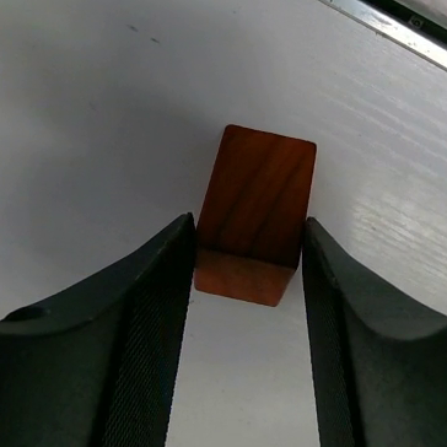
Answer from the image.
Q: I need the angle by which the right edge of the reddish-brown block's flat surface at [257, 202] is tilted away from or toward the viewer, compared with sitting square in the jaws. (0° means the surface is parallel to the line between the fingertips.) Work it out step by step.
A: Normal (right, down, forward): [-0.13, -0.11, -0.99]
Line between the fingertips: [1.00, 0.02, -0.09]
Result: 2 degrees toward the viewer
